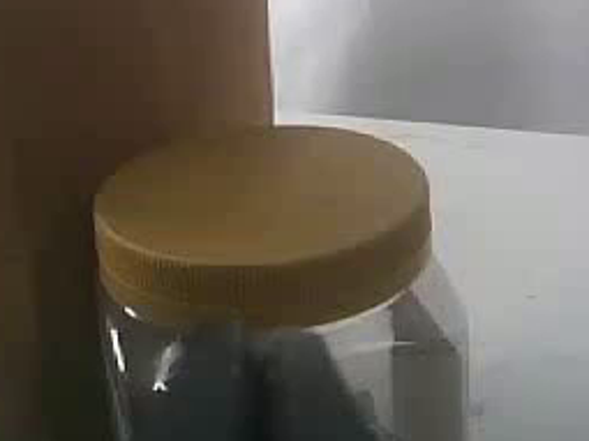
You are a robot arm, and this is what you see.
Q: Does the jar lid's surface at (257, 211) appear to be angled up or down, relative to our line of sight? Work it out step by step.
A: Normal (right, down, forward): x=-0.08, y=-0.88, z=-0.47
Result: Up
